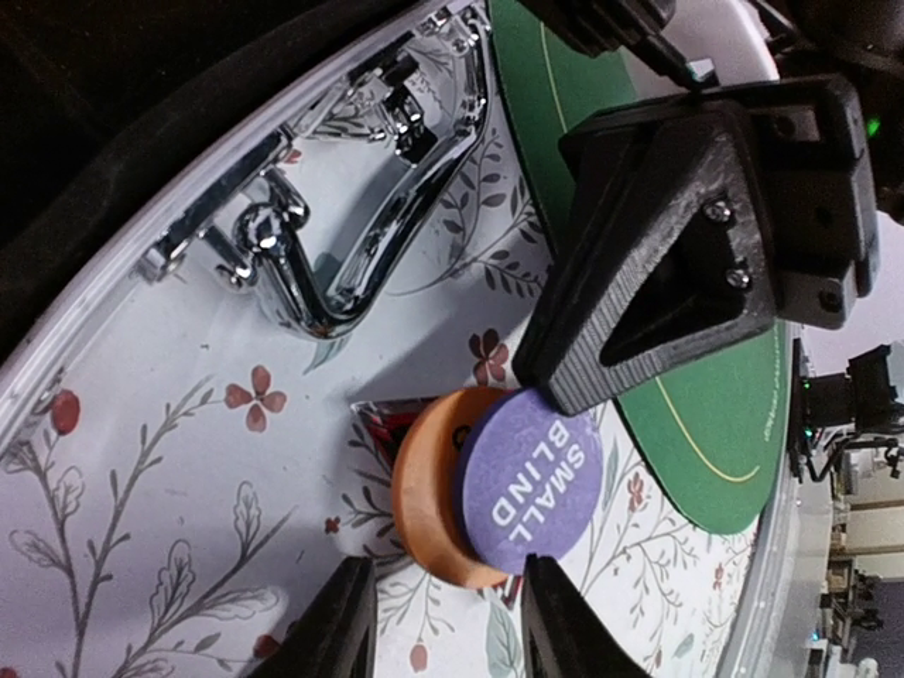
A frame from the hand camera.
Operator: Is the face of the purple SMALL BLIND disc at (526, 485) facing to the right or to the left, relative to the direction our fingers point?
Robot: Right.
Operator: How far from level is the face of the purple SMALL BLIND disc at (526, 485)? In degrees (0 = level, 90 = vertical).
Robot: 11°.
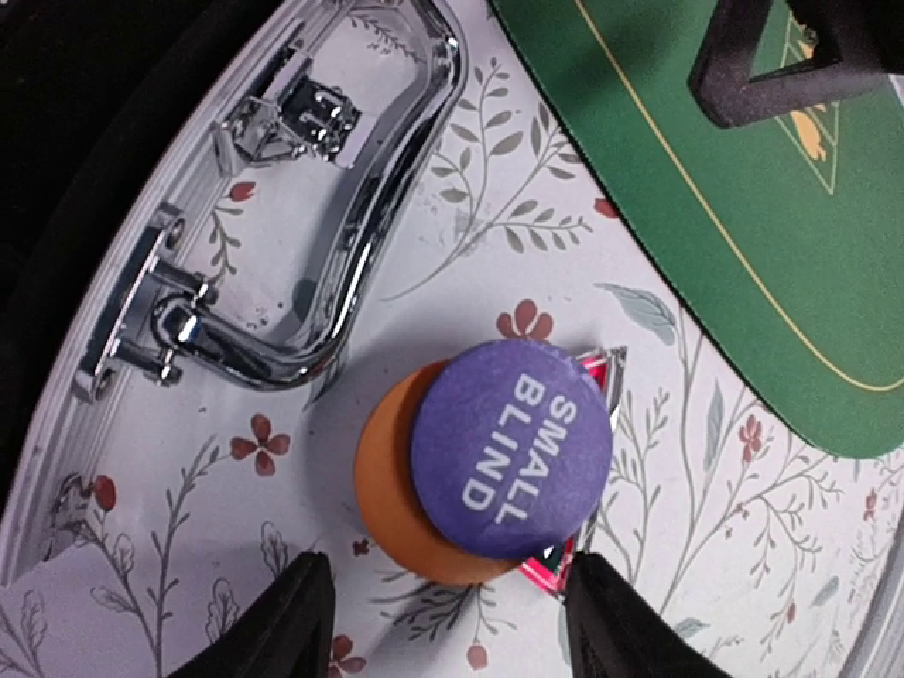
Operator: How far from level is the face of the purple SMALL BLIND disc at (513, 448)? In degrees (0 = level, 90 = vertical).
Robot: 1°.
